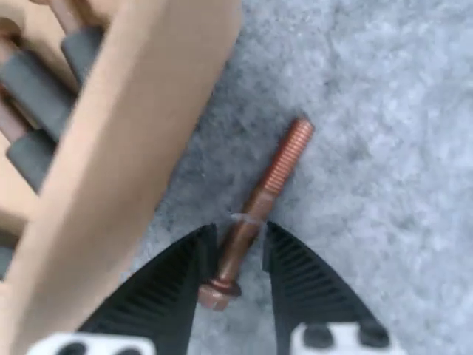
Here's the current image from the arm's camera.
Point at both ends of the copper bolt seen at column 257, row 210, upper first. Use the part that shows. column 306, row 118 and column 206, row 305
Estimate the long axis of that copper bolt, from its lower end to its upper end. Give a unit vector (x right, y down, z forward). (0.46, -0.88, -0.08)
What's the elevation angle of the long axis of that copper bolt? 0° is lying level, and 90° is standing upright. 4 deg
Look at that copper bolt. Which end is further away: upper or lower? Lower
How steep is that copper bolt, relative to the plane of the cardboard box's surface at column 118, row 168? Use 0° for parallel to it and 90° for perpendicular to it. 0 deg
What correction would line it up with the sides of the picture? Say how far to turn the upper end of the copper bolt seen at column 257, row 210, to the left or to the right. Turn it 28 deg left
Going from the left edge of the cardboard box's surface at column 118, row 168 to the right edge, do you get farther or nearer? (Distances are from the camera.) Farther
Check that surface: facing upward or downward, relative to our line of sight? Down
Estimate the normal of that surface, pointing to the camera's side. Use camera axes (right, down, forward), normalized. (0.88, 0.47, -0.07)
